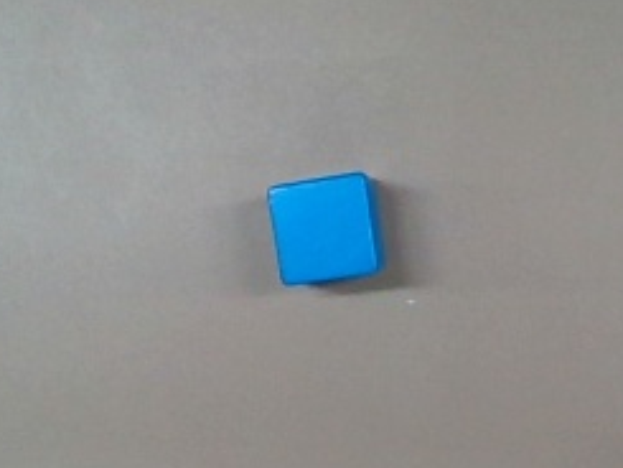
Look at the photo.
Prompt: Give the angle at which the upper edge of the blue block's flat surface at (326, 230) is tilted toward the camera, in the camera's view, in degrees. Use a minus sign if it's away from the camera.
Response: 4

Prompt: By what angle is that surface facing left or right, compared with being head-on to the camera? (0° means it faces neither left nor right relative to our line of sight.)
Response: left by 8 degrees

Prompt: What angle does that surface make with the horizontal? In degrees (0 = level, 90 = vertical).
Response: 3 degrees

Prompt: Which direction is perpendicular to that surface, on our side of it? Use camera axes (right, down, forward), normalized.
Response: (-0.16, 0.07, -0.98)

